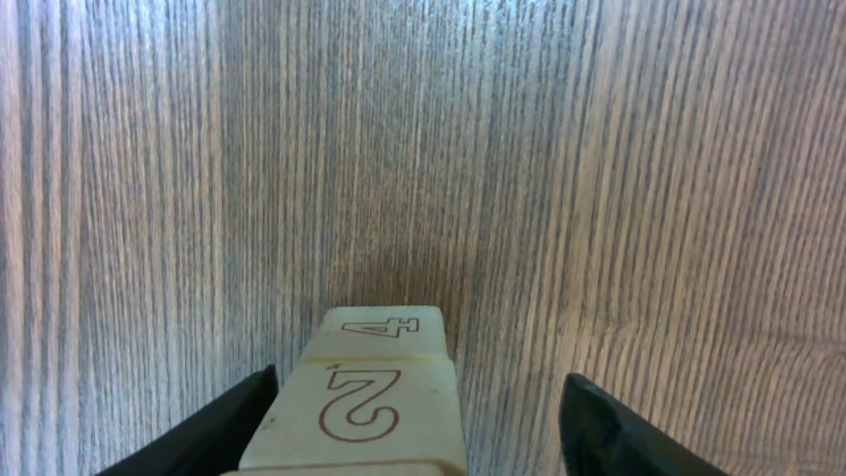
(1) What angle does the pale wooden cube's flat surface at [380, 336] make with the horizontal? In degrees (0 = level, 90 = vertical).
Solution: 90°.
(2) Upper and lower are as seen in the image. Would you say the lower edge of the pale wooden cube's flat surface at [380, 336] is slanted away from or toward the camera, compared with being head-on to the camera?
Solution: Toward the camera.
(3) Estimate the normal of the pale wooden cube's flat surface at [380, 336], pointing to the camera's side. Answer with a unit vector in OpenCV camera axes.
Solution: (0.00, -0.98, -0.17)
